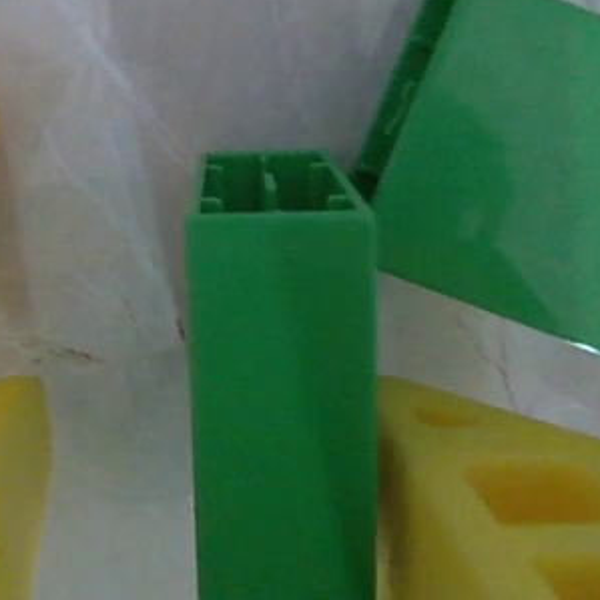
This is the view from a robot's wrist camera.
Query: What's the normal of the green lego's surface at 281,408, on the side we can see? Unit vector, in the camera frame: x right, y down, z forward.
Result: x=0.13, y=0.34, z=-0.93
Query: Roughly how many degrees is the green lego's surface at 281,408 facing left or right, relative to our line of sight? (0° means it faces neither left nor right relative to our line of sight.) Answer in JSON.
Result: {"direction": "right", "degrees": 7}
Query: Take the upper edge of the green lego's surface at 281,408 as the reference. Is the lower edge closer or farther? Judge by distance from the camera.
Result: farther
